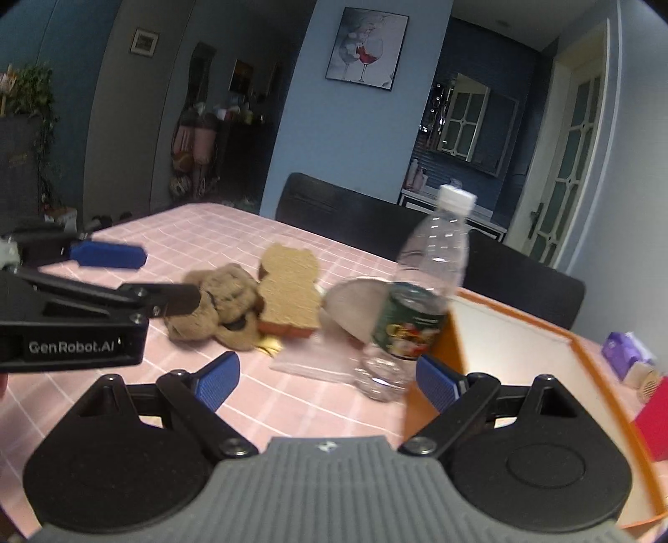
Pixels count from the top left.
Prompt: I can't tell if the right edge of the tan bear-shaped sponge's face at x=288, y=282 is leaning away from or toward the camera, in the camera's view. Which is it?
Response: Away.

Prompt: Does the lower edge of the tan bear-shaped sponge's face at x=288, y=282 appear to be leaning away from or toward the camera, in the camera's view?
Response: Toward.

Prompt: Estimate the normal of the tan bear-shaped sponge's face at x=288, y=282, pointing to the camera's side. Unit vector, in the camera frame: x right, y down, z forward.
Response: [0.35, -0.60, -0.72]

